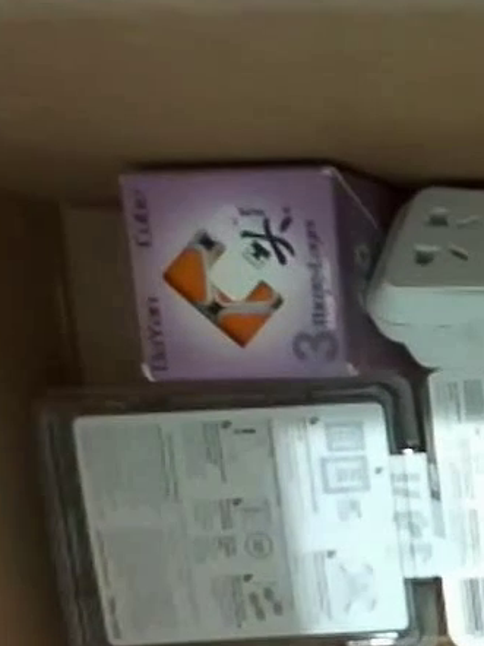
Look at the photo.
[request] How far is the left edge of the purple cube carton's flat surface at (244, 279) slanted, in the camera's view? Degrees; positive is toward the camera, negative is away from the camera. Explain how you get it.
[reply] Normal (right, down, forward): x=-0.47, y=0.03, z=-0.88
Result: -28
